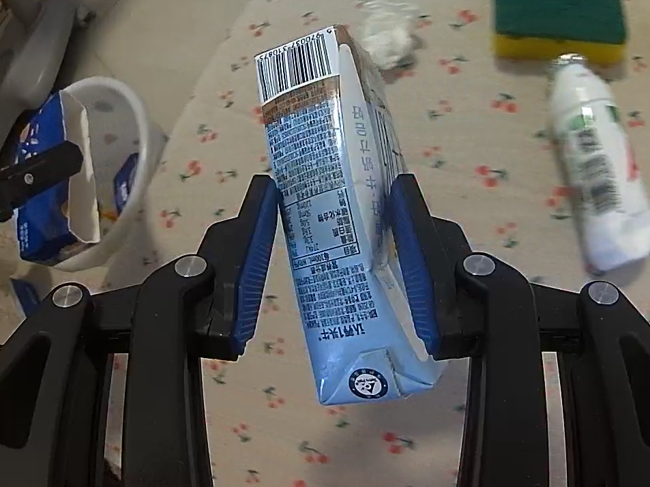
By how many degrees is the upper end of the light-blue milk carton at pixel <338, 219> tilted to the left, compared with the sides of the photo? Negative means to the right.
8
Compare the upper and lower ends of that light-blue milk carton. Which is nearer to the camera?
The lower end
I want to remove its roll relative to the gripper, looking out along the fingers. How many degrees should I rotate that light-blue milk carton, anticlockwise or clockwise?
Turn it clockwise by 10°
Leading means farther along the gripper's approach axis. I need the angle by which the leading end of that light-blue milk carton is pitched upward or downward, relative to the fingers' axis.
Upward by 48°
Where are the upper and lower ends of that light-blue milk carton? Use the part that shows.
<312, 30> and <366, 404>
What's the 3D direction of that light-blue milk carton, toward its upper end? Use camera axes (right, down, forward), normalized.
(-0.13, -0.99, 0.09)
